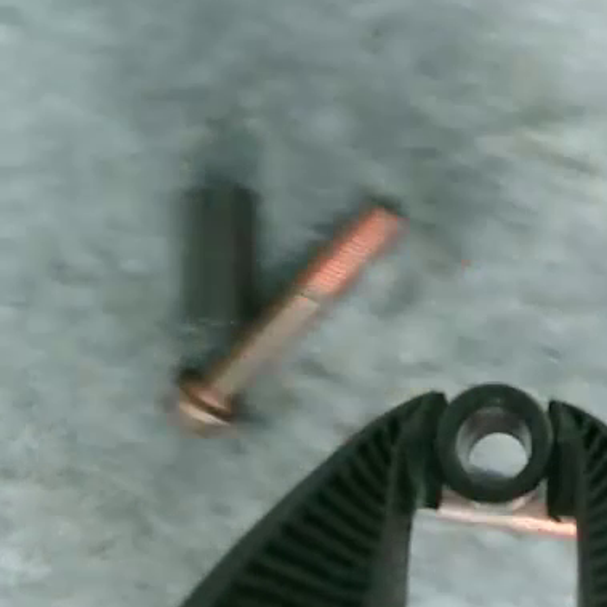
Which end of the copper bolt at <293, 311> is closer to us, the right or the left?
The right end
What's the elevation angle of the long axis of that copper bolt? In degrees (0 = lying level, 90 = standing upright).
4 degrees
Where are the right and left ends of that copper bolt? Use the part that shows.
<393, 211> and <182, 421>
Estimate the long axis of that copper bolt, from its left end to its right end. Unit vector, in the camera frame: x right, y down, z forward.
x=0.65, y=-0.68, z=-0.35
